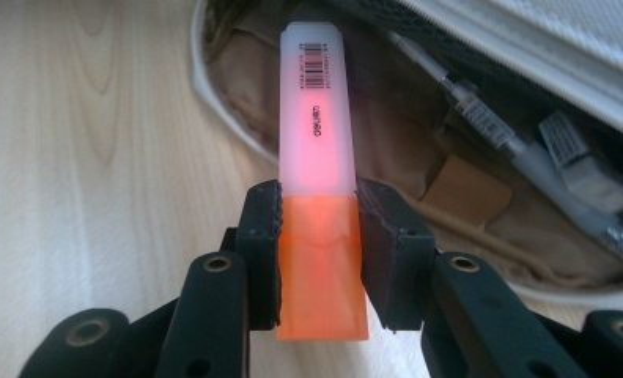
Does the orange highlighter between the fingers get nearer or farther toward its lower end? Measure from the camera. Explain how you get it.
Ends: lower column 325, row 339; upper column 310, row 21
Axis, upper to lower (right, down, forward): [0.03, 0.89, -0.45]
Result: Nearer
